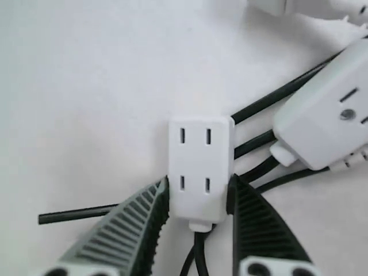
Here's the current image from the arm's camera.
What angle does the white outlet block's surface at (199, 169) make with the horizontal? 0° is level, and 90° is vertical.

4°

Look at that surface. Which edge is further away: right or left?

the left edge

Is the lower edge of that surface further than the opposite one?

yes

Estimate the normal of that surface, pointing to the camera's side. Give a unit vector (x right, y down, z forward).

x=-0.25, y=0.17, z=-0.95

